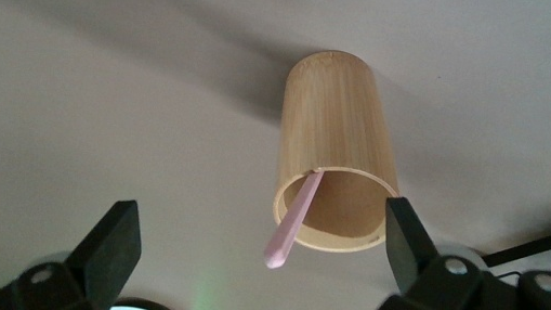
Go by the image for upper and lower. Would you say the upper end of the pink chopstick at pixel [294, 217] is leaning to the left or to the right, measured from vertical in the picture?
Right

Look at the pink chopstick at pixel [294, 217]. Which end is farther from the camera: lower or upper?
Upper

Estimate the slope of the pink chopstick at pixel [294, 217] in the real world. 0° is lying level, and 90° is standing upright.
63°

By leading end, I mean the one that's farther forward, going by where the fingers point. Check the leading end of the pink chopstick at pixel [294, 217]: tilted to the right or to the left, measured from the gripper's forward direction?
Right

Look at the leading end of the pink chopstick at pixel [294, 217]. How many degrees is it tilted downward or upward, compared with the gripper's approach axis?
1° up

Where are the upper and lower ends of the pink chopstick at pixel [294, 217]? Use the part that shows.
[319, 169] and [268, 267]

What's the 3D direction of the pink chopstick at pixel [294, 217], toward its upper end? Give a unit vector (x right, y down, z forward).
[0.30, -0.35, 0.89]

